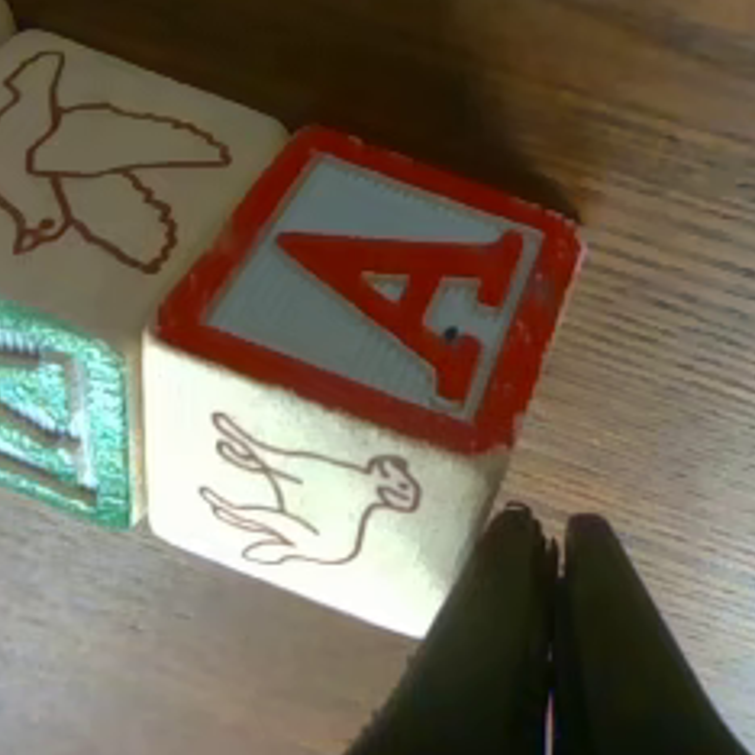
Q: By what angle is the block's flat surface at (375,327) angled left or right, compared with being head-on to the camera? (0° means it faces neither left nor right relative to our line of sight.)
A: right by 5°
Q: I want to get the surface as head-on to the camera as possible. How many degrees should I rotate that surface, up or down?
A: turn it down by 35°
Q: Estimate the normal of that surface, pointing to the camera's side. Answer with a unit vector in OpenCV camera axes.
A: x=0.06, y=-0.54, z=-0.84
